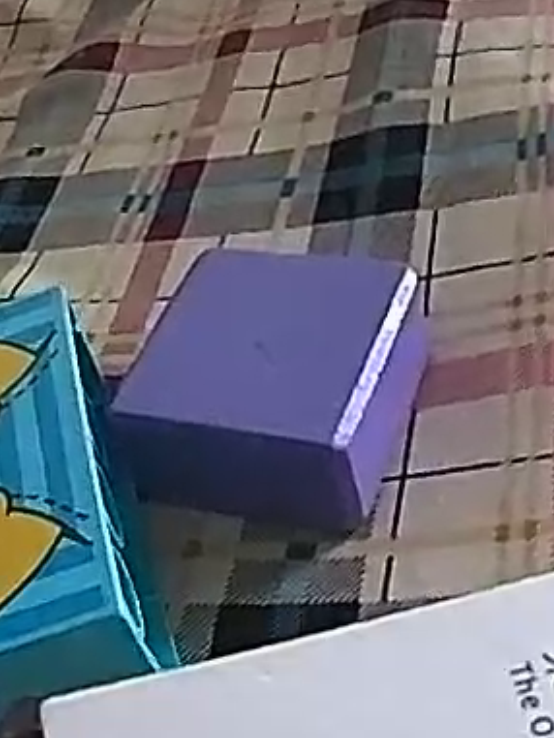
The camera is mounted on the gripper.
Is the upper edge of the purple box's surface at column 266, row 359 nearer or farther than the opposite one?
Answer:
farther
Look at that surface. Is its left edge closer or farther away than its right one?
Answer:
farther away
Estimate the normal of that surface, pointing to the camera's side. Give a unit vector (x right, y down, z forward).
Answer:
(-0.20, -0.70, -0.68)
